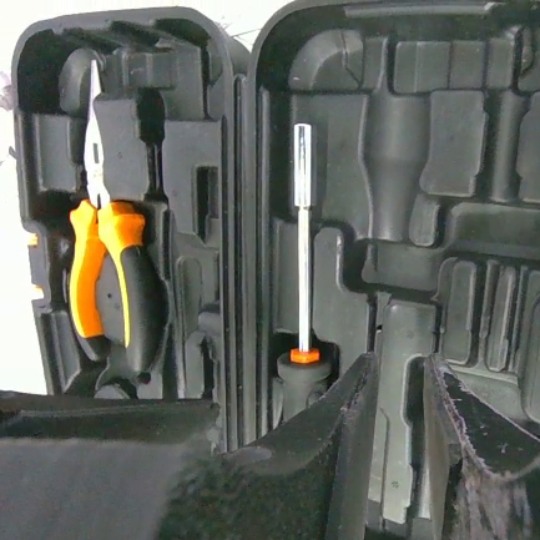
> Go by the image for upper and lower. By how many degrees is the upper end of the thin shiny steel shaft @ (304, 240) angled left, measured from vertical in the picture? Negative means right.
1
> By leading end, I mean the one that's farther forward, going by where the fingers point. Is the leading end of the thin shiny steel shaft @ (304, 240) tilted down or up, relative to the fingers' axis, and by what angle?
up by 53°
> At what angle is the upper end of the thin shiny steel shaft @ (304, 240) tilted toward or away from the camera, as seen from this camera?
toward by 6°
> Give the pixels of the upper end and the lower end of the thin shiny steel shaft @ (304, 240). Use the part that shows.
(302, 123) and (306, 351)
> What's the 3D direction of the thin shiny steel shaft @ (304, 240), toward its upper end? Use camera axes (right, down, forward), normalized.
(-0.03, -0.99, -0.16)
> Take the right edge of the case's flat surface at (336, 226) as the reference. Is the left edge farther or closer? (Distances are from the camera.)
farther
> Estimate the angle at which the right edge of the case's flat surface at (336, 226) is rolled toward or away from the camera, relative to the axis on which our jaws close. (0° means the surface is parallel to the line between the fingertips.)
toward by 20°
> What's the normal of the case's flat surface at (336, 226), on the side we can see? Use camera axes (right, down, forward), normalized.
(-0.58, 0.12, -0.80)
